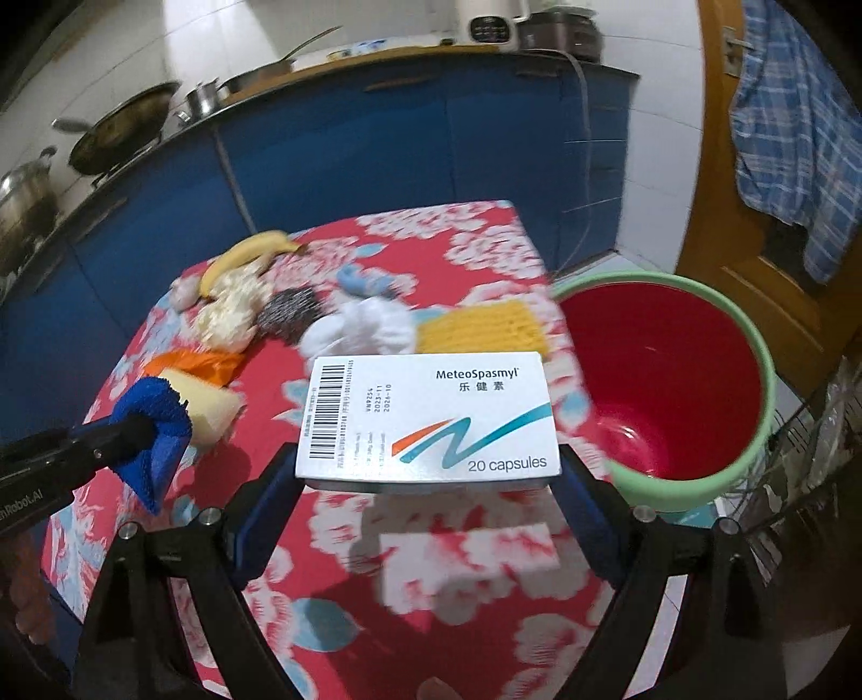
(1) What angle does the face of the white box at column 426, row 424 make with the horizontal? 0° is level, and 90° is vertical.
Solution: 11 degrees
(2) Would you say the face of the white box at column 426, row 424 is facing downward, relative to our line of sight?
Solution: no
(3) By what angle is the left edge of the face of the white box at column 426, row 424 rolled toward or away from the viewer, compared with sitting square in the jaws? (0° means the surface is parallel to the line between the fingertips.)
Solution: away by 2 degrees
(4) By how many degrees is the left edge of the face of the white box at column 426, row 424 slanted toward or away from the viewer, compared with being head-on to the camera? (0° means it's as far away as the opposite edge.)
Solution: away by 3 degrees
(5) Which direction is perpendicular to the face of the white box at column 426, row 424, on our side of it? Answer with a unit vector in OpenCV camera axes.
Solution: x=-0.03, y=-0.58, z=-0.81
